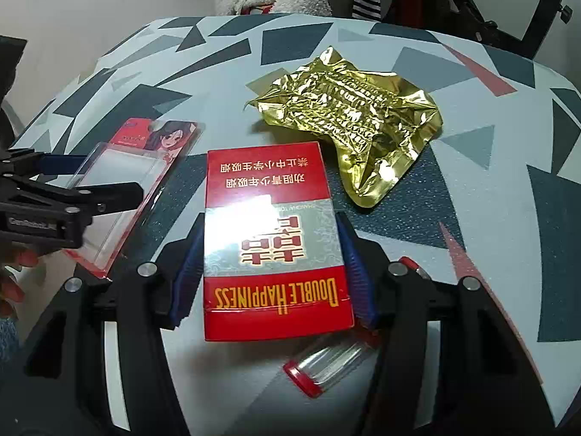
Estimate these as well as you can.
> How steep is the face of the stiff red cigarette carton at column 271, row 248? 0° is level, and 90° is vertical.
10°.
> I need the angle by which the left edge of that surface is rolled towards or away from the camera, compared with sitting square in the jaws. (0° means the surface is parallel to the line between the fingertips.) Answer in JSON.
{"direction": "away", "degrees": 2}
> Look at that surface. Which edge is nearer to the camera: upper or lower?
The lower edge.
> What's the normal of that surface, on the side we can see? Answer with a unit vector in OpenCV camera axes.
[0.03, -0.40, -0.91]
